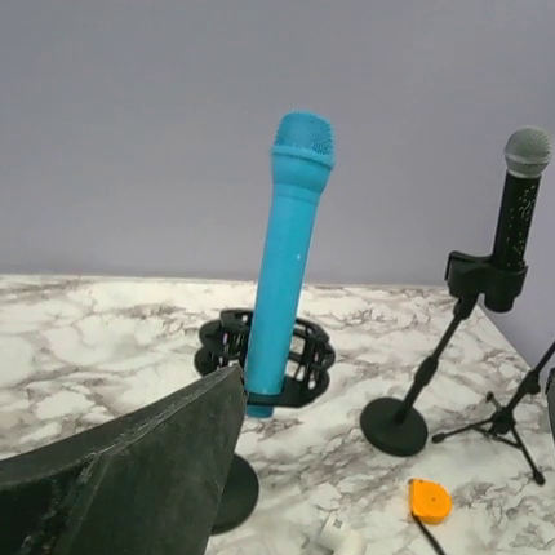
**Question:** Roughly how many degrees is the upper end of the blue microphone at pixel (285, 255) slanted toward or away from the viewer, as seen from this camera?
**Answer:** toward by 2 deg

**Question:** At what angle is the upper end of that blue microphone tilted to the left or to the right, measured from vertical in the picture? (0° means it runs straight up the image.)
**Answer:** right by 9 deg

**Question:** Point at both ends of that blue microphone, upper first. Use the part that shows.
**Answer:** (309, 112) and (262, 394)

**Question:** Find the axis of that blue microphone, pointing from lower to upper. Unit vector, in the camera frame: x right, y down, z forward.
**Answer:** [0.17, -0.98, -0.08]

